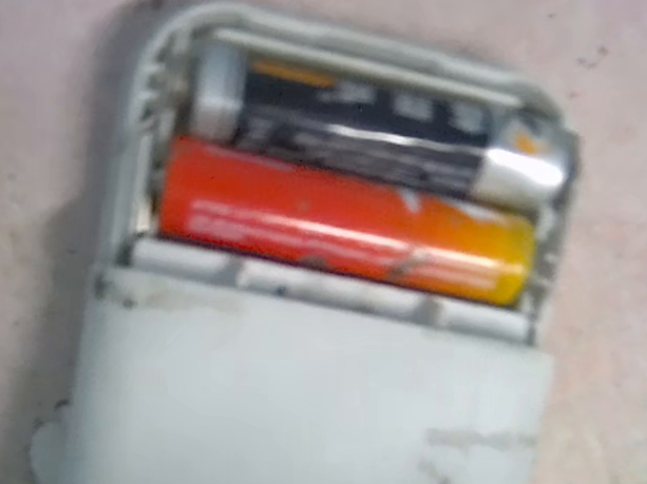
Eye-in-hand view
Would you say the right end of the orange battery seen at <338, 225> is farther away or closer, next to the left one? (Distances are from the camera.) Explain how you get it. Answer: Ends: right <529, 273>; left <162, 182>
Axis, left to right (right, down, forward): [0.94, 0.23, 0.23]
Result: Farther away.
